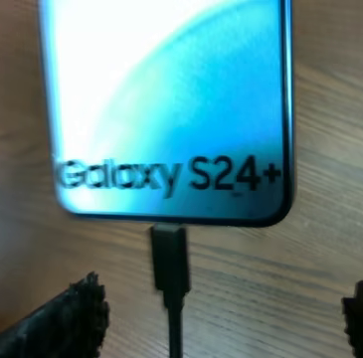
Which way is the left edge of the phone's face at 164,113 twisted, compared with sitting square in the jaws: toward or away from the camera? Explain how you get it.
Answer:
Normal (right, down, forward): [-0.42, 0.08, -0.91]
Line between the fingertips: [0.99, 0.01, -0.17]
Result: away
